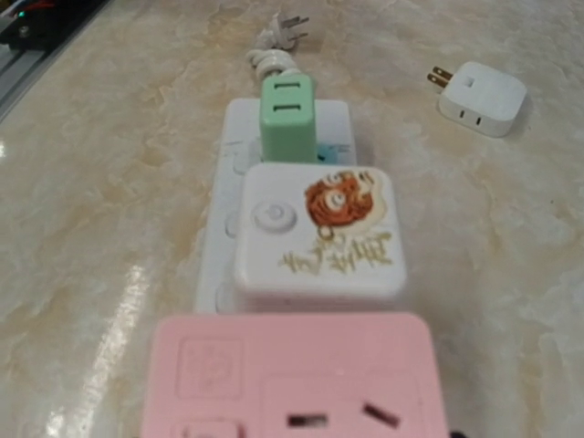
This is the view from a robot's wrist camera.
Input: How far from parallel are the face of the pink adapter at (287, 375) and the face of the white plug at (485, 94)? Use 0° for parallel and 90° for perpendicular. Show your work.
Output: Normal (right, down, forward): (0.05, -0.63, -0.78)
Other normal: (-0.01, -0.61, -0.79)
Result: 4°
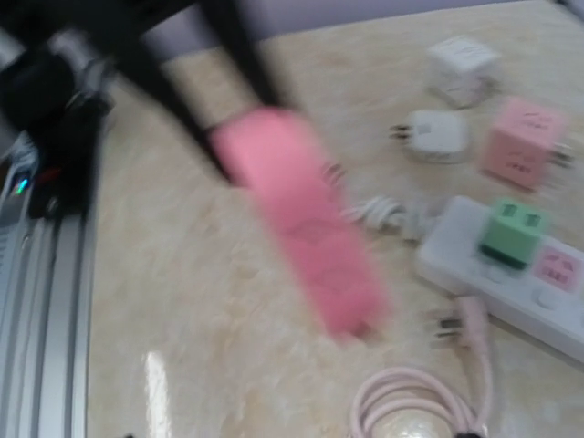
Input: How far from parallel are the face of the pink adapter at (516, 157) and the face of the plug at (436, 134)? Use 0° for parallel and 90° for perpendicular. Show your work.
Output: Normal (right, down, forward): (-0.60, 0.66, -0.46)
Other normal: (-0.13, -0.62, -0.77)
Result: 89°
